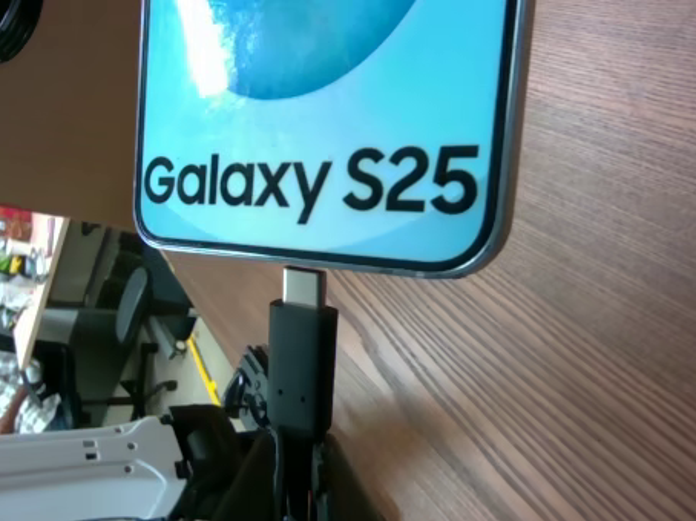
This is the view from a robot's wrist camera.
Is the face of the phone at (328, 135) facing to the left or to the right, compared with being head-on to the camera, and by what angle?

Left by 30°.

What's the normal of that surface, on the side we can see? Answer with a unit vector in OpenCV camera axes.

x=-0.45, y=-0.03, z=-0.89

